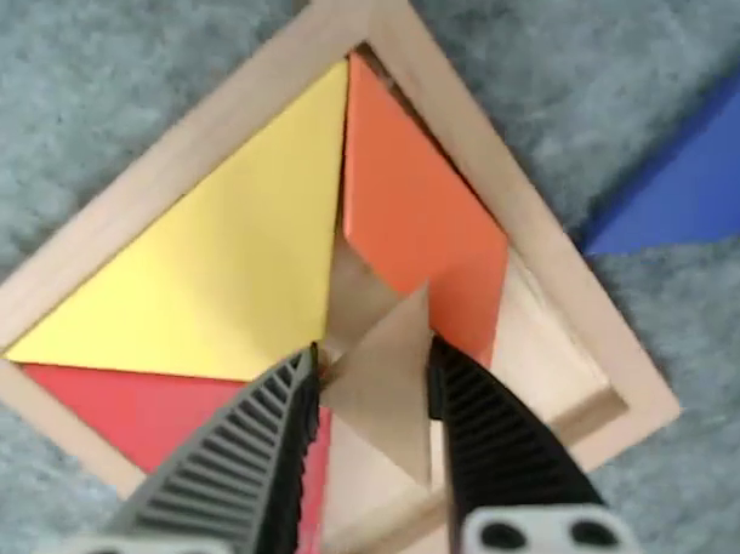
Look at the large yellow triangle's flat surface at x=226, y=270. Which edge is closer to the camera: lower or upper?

Upper

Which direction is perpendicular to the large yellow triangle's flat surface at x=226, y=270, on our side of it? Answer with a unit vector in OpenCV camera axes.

[-0.01, 0.42, -0.91]

